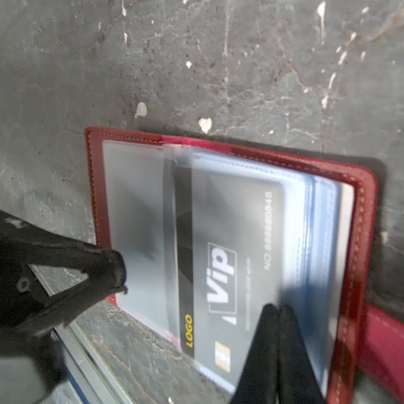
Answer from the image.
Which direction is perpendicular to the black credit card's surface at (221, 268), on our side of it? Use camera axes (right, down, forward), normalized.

x=-0.72, y=0.23, z=-0.65

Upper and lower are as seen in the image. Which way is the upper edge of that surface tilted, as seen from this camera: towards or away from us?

Towards

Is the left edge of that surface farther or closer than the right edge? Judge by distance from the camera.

Farther

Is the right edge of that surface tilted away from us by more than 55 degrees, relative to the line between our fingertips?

No

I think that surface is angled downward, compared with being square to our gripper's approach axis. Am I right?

No

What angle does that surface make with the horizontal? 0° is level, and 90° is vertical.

3 degrees

